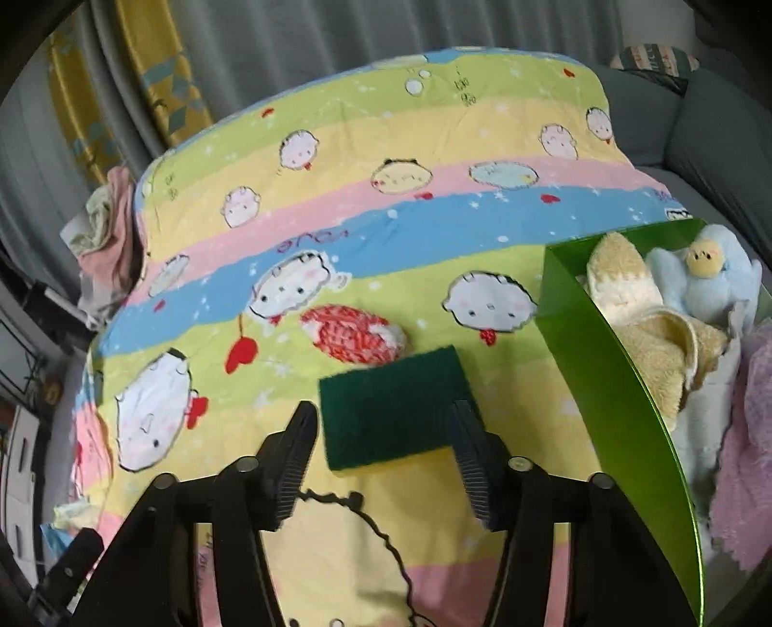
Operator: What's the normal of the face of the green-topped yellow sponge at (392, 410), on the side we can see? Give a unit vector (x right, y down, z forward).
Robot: x=-0.17, y=-0.63, z=-0.75
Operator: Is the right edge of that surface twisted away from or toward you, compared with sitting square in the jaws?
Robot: toward me
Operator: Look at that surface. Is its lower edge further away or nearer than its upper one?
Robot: nearer
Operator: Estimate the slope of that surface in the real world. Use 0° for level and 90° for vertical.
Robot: 4 degrees
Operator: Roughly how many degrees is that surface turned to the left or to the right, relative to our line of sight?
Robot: to the left by 9 degrees
